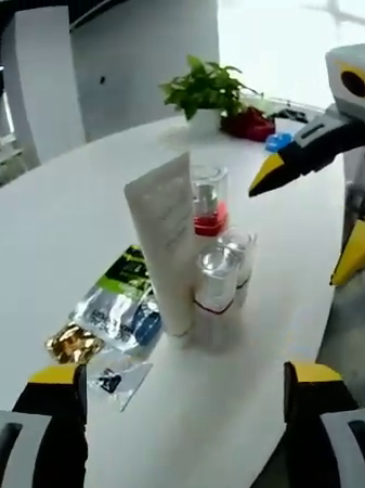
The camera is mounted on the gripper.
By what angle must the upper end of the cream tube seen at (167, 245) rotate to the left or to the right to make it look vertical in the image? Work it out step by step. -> Ends: upper (157, 156); lower (179, 335)
Result: turn it to the right by 7°
